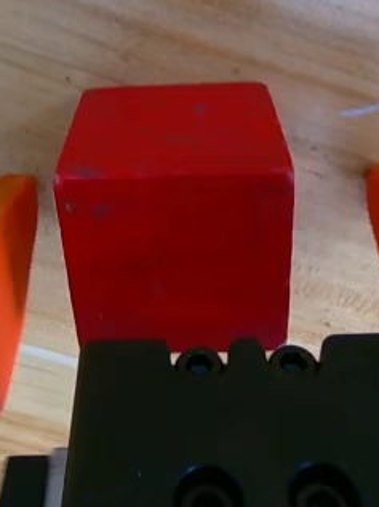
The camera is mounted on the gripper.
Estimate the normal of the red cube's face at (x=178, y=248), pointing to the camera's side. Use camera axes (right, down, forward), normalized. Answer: [0.02, 0.59, -0.81]
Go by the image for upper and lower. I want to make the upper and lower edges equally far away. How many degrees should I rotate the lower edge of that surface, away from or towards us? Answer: Turn it 36° towards us.
